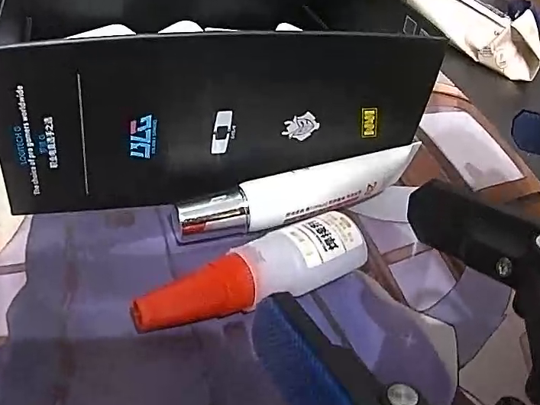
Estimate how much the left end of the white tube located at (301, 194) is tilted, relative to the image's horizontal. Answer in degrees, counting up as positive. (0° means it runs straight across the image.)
-16

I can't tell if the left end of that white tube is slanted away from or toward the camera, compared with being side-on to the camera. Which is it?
toward

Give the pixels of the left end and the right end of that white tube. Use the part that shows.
(175, 227) and (422, 156)

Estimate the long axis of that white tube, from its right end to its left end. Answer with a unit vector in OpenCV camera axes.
[-0.90, 0.23, -0.38]

